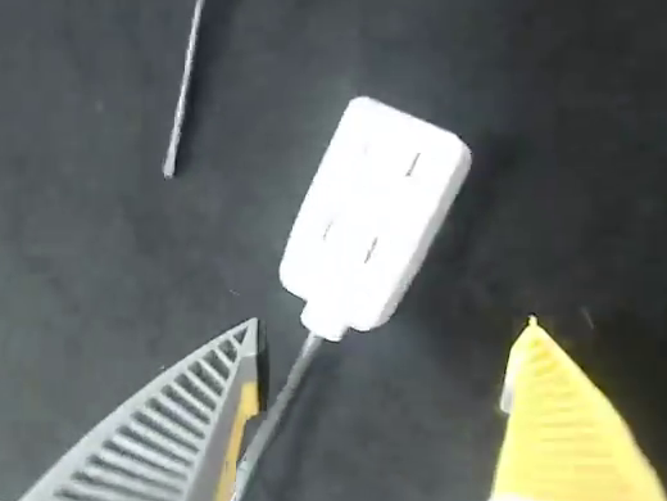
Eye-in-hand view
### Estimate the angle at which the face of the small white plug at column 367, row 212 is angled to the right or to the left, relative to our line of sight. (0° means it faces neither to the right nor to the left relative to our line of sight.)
16 degrees left

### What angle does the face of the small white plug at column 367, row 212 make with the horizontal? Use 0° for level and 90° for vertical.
0 degrees

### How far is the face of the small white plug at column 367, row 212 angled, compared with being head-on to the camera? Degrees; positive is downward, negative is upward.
-5

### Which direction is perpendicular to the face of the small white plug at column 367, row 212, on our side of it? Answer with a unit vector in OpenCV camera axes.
(-0.33, -0.02, -0.94)

